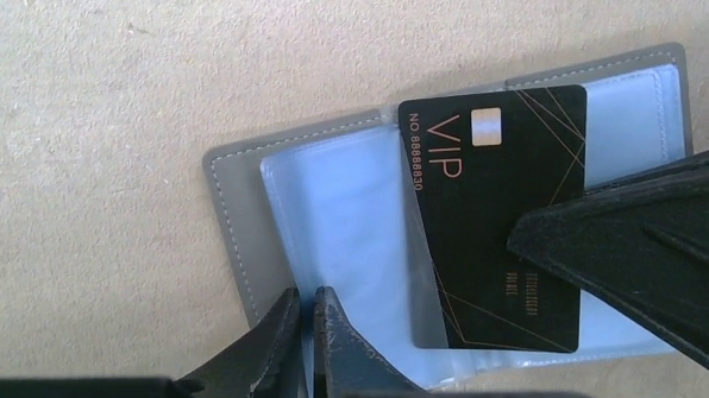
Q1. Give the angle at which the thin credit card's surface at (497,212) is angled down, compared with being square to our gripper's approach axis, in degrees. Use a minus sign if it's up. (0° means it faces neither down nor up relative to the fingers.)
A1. -29

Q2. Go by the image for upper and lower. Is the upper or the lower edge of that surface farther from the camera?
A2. lower

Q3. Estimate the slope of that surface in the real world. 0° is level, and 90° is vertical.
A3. 29°

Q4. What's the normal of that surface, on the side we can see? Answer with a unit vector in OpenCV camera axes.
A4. [-0.24, 0.26, -0.94]

